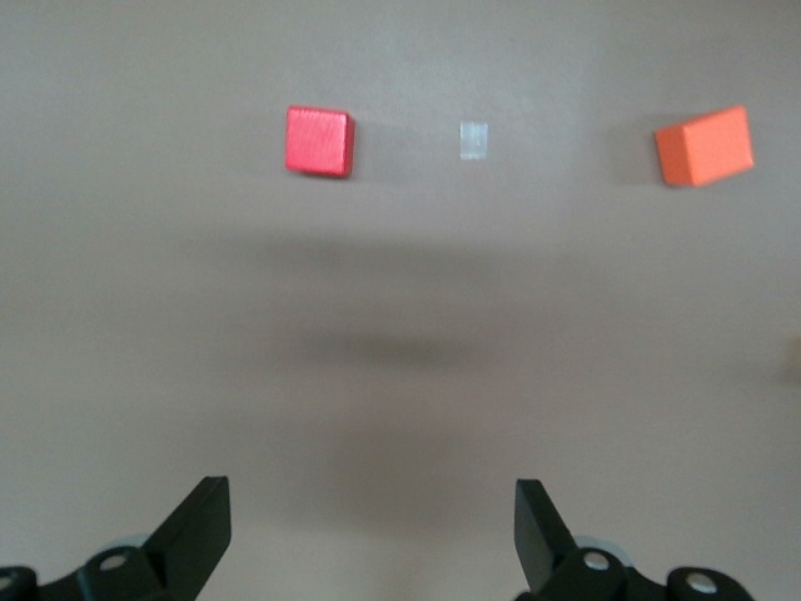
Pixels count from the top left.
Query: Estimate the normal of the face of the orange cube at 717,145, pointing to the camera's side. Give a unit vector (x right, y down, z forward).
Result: (-0.06, 0.33, -0.94)
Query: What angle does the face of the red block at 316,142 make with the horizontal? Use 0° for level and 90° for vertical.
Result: 3°
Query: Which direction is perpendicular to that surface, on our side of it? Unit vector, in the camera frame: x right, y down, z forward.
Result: (-0.01, 0.32, -0.95)
